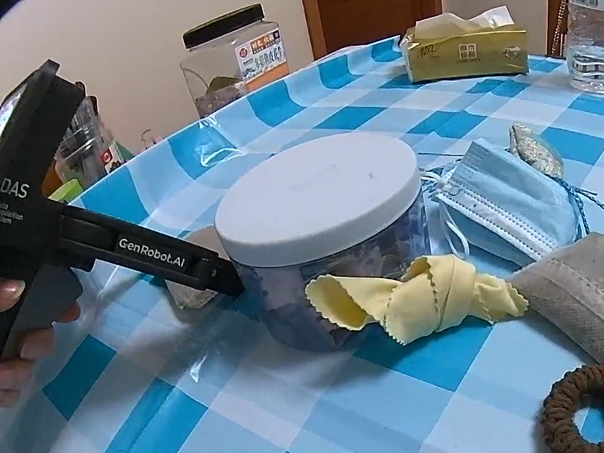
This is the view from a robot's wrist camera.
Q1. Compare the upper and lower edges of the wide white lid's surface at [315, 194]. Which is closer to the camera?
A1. Lower

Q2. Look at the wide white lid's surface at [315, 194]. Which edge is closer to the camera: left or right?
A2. Right

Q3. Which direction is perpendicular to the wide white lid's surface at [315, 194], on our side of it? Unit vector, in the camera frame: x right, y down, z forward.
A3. [-0.30, -0.79, -0.53]

